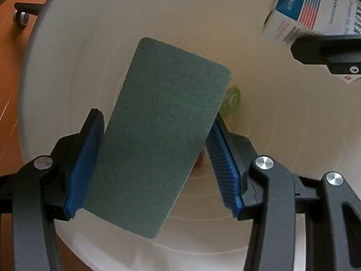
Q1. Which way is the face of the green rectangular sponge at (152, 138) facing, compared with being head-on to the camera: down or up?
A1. Down.

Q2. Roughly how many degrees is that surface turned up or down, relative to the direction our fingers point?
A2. Up by 20°.

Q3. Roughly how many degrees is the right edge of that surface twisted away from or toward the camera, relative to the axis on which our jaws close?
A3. Toward the camera by 7°.

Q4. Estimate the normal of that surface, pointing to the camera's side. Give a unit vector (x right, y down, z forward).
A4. (0.00, 0.22, -0.97)

